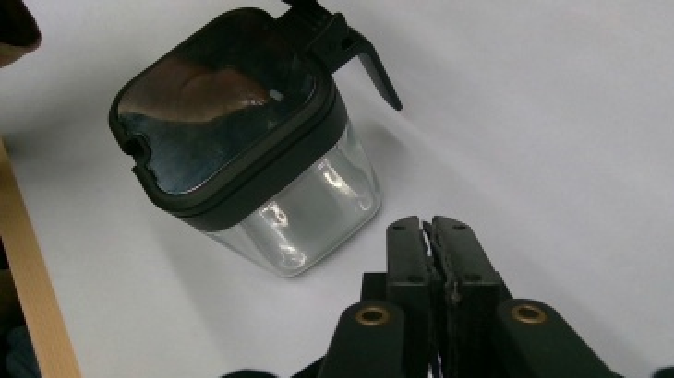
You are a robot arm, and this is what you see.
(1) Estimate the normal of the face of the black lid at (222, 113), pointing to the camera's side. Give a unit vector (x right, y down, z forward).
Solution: (-0.31, -0.44, -0.84)
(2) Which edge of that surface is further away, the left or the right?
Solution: Left.
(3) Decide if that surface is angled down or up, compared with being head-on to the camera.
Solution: Up.
